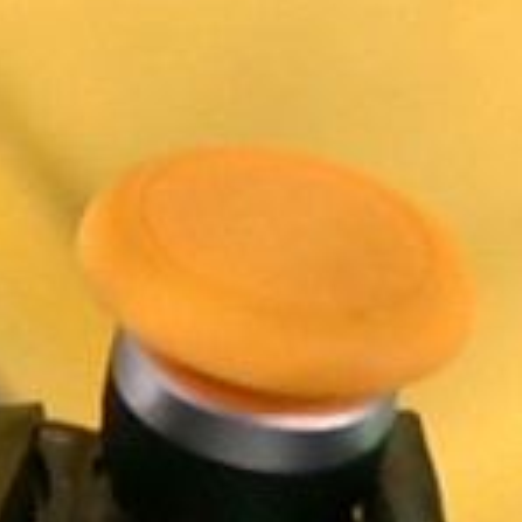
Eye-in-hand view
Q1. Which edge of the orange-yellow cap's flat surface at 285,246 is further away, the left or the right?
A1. right

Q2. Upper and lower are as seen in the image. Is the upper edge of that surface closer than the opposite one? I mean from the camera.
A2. no

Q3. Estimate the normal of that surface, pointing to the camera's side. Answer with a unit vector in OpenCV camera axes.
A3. x=0.16, y=-0.79, z=-0.59

